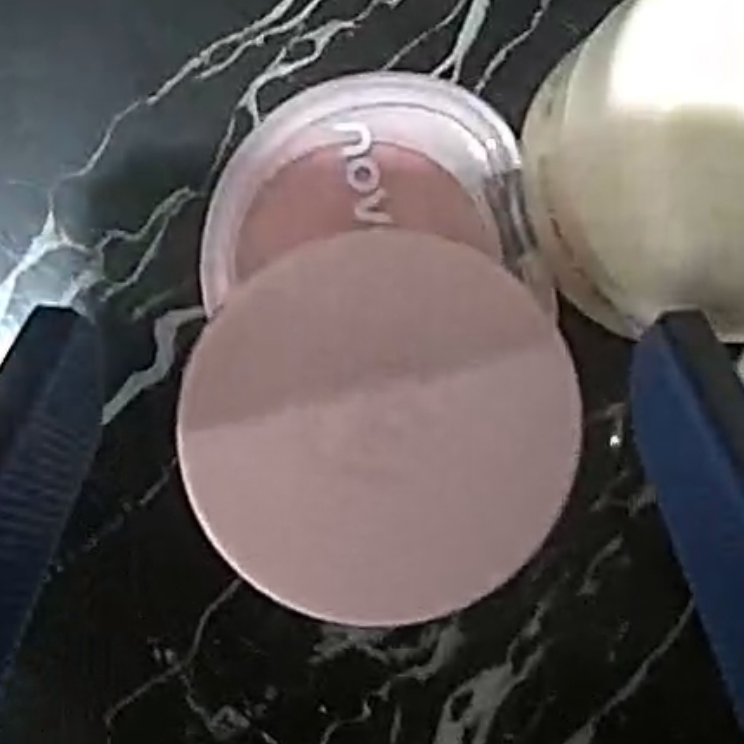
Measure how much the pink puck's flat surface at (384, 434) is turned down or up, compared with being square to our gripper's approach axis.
up by 29°
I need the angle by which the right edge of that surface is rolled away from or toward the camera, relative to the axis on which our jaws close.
away from the camera by 9°
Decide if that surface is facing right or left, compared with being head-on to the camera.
right
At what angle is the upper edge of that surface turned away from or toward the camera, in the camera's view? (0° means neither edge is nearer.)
toward the camera by 7°
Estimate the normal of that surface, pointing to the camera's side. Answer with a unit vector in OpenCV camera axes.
x=0.17, y=0.06, z=-0.98
